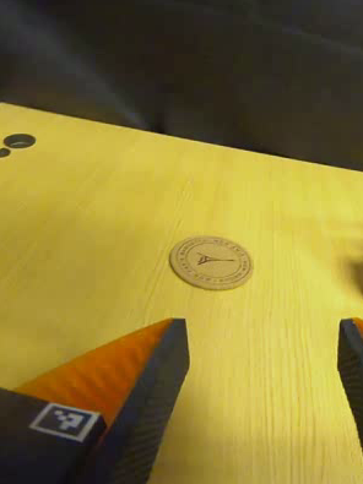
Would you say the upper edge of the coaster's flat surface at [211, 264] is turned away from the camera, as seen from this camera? Yes.
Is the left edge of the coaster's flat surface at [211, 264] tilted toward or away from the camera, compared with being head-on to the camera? Toward the camera.
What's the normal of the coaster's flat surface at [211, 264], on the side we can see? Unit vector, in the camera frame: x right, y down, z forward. (0.12, -0.76, -0.64)
